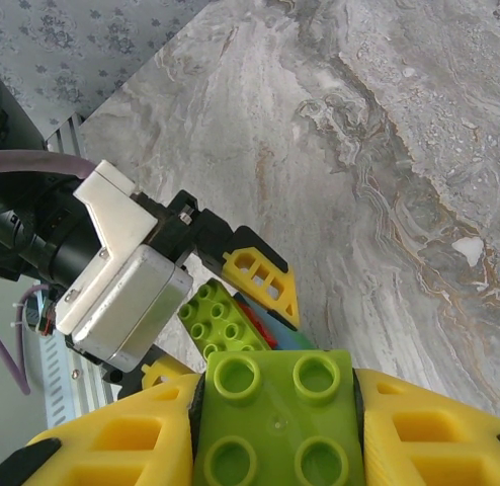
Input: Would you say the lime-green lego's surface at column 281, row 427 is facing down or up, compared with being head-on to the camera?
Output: up
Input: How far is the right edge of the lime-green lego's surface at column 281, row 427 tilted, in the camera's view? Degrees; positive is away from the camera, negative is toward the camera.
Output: -4
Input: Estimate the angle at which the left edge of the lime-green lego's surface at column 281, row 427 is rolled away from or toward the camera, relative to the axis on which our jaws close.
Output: 4 degrees away from the camera
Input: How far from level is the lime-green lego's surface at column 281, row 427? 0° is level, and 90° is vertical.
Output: 27 degrees
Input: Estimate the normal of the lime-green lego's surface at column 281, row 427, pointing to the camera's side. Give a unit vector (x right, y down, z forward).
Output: x=-0.12, y=-0.64, z=-0.76
